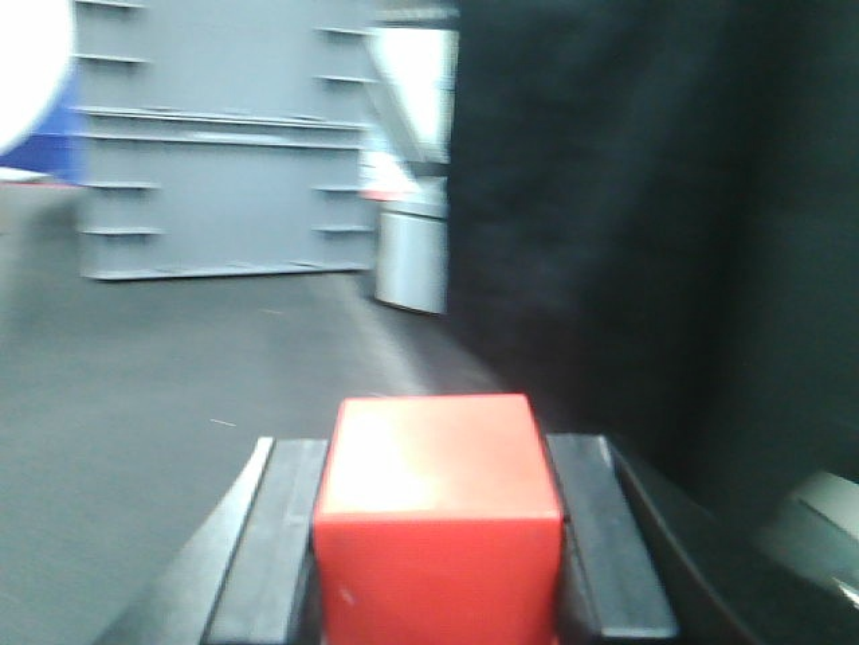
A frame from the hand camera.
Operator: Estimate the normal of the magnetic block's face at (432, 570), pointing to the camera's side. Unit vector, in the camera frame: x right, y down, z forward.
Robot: (0.01, 0.24, -0.97)
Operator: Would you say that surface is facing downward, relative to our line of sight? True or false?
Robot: True
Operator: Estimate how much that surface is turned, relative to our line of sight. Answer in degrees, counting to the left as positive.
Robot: -1
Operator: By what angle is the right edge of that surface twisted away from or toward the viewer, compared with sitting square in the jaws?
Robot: 1° toward
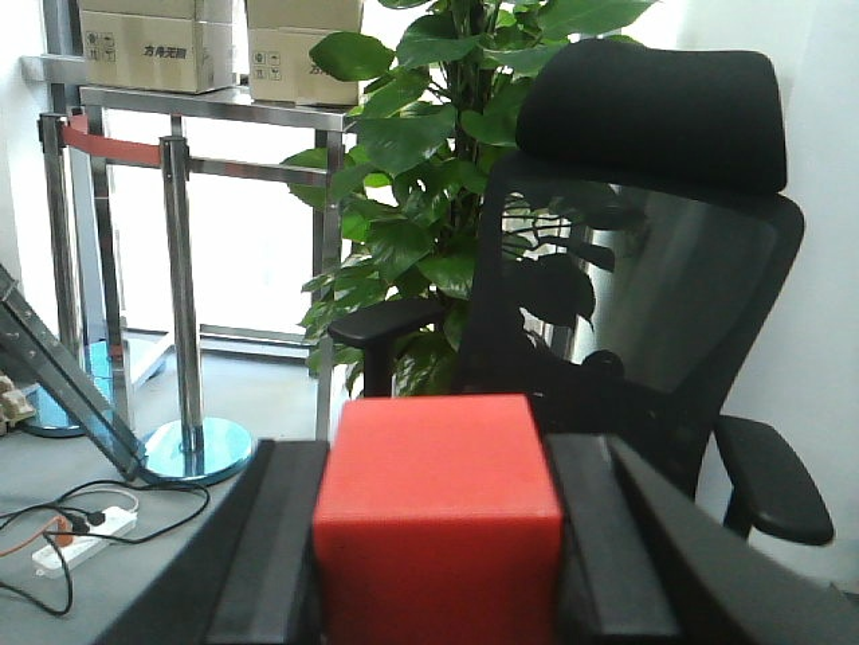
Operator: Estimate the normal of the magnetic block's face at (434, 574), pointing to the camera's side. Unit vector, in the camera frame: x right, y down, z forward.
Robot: (-0.01, 0.36, -0.93)
